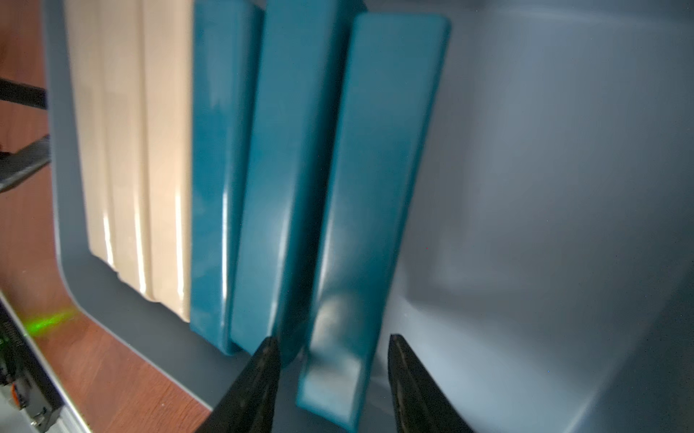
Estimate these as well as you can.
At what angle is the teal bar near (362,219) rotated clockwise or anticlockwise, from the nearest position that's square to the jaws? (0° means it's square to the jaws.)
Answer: clockwise by 8 deg
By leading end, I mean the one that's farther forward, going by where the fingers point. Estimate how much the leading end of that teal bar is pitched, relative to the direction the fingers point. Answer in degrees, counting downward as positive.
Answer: -75
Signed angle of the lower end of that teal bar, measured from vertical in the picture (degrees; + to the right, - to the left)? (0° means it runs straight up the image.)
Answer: -9
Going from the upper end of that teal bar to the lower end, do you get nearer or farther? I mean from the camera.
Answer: farther
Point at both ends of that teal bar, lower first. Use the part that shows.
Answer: (330,427) and (394,11)
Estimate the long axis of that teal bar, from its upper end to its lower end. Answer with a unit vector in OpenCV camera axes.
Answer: (-0.15, 0.97, 0.19)
